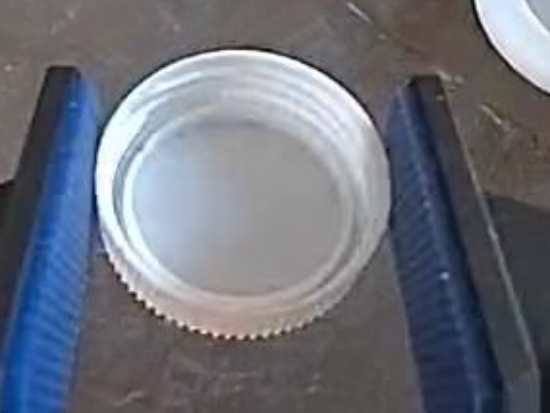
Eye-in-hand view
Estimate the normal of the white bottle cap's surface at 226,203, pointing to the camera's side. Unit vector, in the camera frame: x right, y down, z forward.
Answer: [0.24, -0.15, -0.96]
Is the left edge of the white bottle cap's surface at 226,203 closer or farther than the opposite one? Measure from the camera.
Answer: closer
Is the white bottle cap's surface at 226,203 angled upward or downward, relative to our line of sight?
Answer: up
